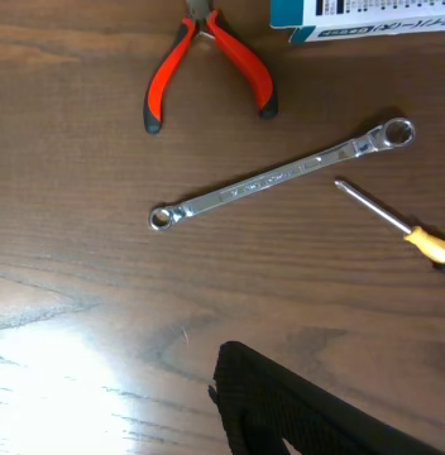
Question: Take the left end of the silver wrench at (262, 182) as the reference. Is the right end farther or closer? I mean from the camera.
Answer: farther

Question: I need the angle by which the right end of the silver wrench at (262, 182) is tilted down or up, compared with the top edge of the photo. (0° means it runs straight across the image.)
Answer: 20° up

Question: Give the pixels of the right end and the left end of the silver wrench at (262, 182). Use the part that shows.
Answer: (414, 127) and (149, 223)

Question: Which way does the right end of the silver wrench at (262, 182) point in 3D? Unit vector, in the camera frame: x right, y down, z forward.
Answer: x=0.92, y=-0.35, z=0.15

